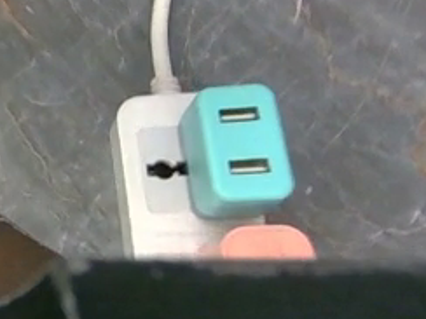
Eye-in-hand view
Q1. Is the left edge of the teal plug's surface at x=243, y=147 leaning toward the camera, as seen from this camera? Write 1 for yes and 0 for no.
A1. 1

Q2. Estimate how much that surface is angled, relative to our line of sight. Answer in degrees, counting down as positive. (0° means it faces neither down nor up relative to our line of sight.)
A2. -13

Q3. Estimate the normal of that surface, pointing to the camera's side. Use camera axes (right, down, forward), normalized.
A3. x=0.15, y=-0.21, z=-0.97

